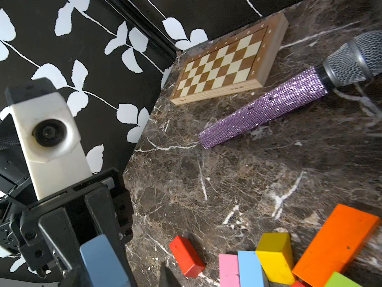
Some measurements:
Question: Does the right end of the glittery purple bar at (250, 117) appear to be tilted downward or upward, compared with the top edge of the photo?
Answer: up

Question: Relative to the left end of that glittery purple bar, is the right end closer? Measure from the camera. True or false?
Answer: true

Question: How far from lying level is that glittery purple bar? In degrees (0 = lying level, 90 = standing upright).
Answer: 3°

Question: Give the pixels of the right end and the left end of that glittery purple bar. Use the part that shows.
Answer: (322, 80) and (200, 143)

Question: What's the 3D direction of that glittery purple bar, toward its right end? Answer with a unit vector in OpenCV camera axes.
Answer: (0.75, -0.39, -0.54)

